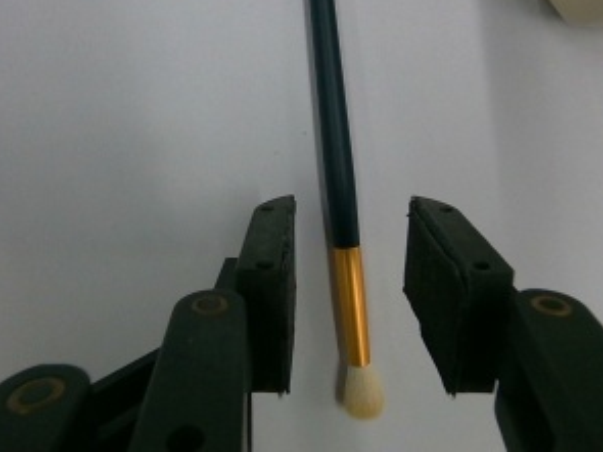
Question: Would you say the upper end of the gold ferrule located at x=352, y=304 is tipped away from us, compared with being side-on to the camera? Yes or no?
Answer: No

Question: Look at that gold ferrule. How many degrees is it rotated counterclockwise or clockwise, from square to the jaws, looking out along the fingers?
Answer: CCW by 7 degrees

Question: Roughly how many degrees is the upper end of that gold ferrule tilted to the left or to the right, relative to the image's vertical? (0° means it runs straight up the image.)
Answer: Left by 6 degrees

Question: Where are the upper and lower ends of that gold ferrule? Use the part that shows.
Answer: x=346, y=247 and x=359, y=365

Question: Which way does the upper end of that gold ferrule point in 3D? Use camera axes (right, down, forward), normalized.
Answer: x=-0.12, y=-0.98, z=-0.15

